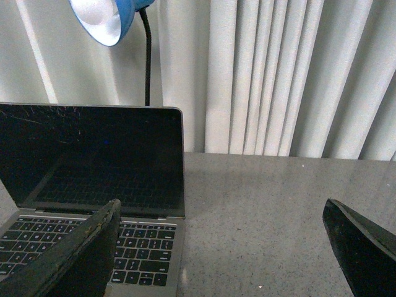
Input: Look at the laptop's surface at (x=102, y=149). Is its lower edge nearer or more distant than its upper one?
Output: More distant.
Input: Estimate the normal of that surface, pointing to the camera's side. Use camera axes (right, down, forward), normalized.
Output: [-0.07, 0.59, -0.80]
